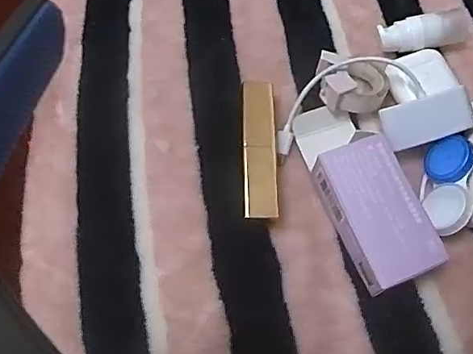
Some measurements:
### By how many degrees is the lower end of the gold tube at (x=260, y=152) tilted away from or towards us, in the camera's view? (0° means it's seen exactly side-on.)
towards us by 22 degrees

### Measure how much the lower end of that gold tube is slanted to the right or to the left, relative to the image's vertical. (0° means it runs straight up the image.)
to the right by 2 degrees

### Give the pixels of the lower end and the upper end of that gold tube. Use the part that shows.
(x=262, y=222) and (x=257, y=80)

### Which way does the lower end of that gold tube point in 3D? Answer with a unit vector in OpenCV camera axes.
x=0.00, y=0.95, z=-0.32

